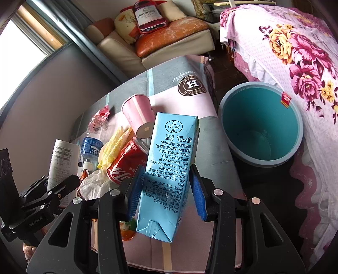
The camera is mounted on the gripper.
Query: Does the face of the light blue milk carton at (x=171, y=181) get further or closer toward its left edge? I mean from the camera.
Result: further
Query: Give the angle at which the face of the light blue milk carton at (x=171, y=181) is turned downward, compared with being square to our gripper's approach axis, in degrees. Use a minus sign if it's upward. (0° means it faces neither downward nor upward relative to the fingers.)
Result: -25
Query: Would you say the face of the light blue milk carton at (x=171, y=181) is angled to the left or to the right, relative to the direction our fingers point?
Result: to the left
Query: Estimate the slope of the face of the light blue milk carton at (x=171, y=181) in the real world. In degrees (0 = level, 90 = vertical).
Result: 19 degrees
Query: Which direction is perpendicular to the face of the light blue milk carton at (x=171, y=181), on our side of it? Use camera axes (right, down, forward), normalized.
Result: (-0.26, -0.16, -0.95)
